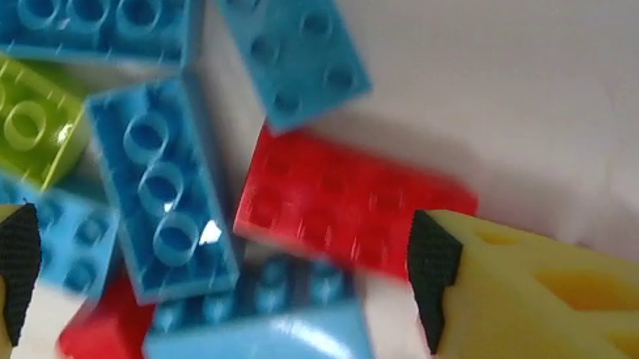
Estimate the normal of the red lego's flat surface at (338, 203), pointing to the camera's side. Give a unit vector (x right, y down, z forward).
(0.02, 0.28, -0.96)
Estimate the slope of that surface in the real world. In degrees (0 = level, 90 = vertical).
2 degrees
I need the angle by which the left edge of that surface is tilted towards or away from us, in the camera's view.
towards us by 3 degrees
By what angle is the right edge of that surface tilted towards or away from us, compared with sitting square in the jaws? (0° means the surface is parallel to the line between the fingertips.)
towards us by 9 degrees
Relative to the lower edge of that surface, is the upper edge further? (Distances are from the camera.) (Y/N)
N
